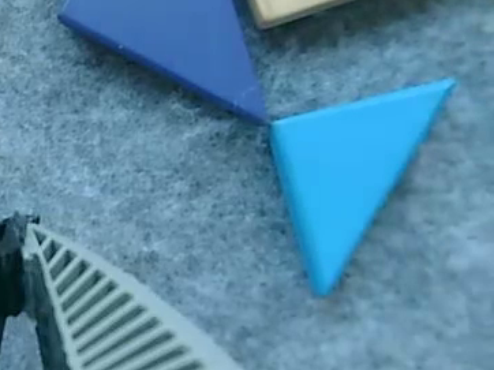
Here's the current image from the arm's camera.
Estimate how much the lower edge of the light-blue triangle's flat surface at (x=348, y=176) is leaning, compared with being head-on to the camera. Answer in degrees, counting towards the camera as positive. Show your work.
Normal (right, down, forward): [0.14, -0.01, -0.99]
Result: 2
